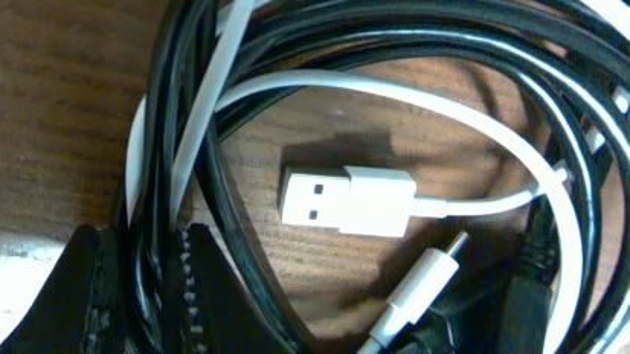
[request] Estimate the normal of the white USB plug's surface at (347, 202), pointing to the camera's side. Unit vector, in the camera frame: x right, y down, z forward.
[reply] (0.37, 0.44, -0.82)
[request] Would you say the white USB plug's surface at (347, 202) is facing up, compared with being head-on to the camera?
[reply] No
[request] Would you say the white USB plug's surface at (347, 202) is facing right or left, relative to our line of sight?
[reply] Right
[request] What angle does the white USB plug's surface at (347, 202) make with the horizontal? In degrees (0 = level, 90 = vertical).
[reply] 6 deg
